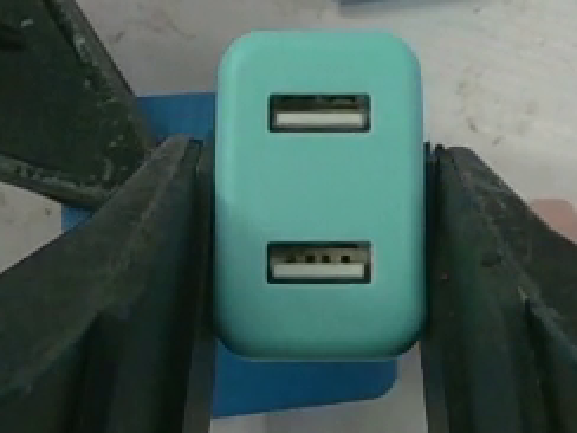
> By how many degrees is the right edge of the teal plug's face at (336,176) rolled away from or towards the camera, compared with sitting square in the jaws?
1 degree away.
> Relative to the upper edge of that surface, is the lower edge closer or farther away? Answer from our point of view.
Closer.
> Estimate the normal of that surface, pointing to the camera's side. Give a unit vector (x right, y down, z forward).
x=-0.03, y=-0.11, z=-0.99
